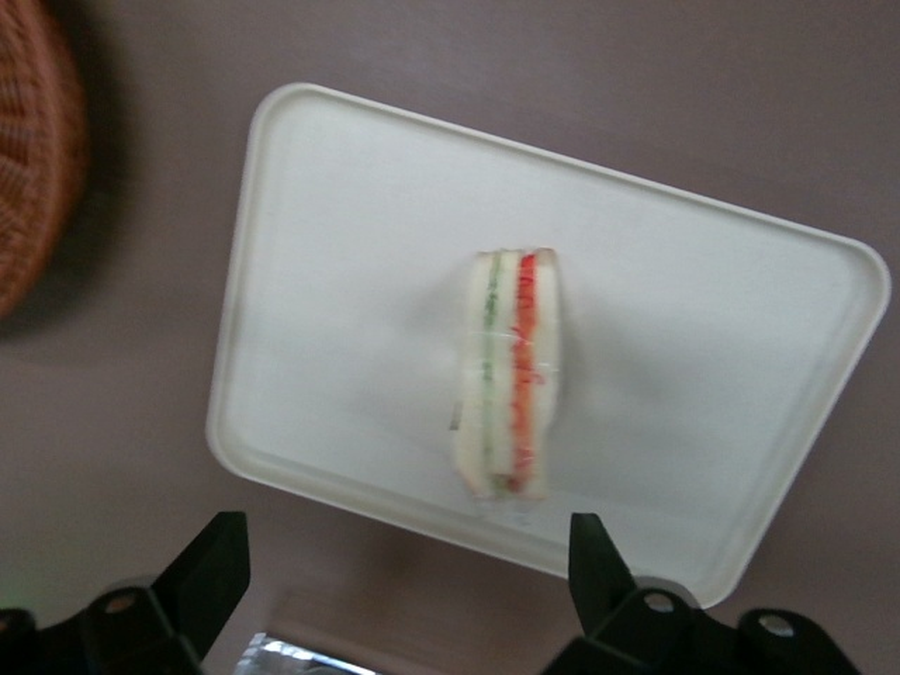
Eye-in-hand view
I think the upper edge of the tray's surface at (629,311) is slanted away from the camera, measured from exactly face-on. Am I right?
no
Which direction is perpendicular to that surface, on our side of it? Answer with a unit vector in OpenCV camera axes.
(-0.14, 0.27, -0.95)
